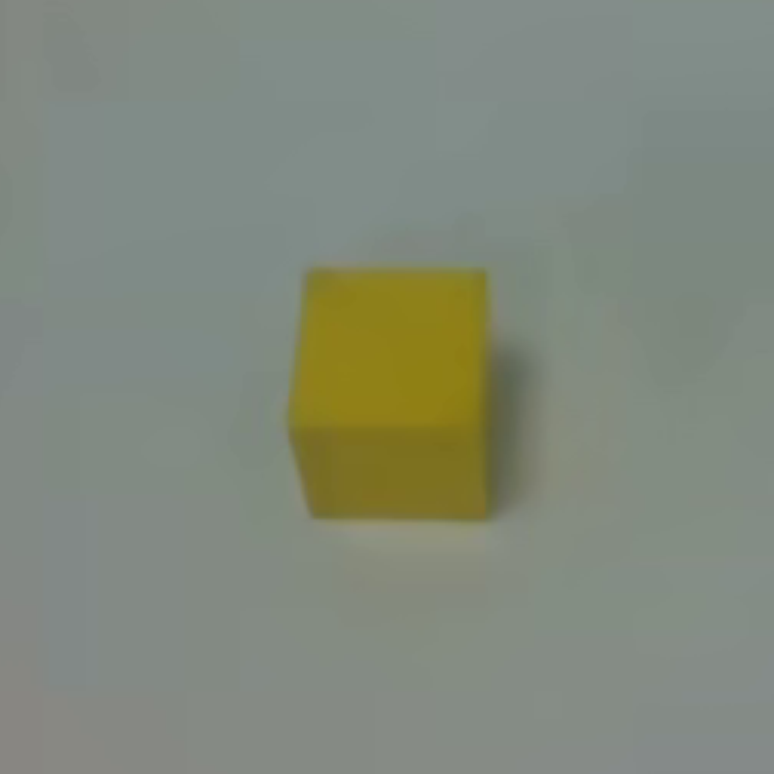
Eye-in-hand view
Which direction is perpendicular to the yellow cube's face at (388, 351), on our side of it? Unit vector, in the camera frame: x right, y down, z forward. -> (-0.07, -0.55, -0.83)
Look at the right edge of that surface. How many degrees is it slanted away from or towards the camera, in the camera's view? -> towards the camera by 5 degrees
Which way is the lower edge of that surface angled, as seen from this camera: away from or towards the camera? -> towards the camera
